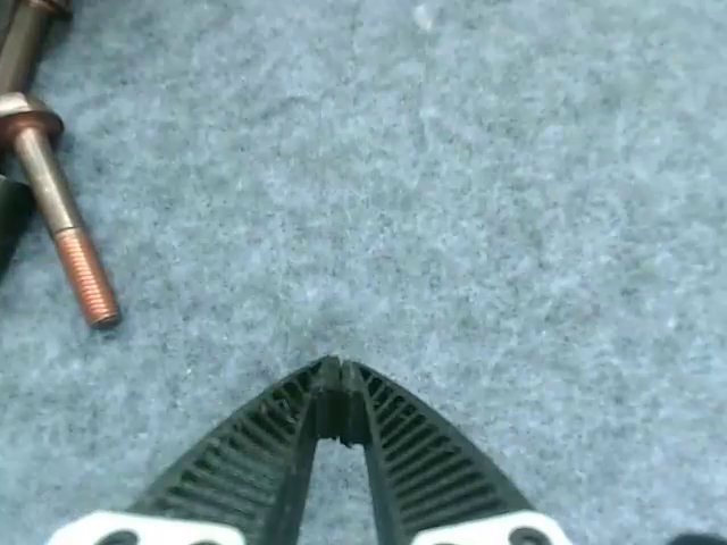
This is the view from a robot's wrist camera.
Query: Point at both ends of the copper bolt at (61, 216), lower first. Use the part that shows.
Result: (108, 326) and (11, 93)
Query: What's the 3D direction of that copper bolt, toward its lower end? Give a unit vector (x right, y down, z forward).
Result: [0.45, 0.88, -0.16]
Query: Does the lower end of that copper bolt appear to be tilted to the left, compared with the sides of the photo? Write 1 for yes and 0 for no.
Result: 0
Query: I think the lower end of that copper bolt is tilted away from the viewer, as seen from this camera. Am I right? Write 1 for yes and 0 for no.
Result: 0
